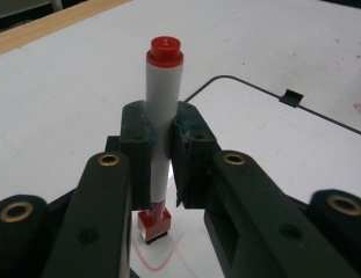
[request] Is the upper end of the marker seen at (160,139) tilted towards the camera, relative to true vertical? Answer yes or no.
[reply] No
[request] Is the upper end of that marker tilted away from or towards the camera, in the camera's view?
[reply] Towards
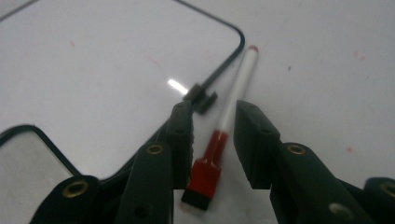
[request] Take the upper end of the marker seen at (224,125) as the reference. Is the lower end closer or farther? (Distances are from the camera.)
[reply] Closer
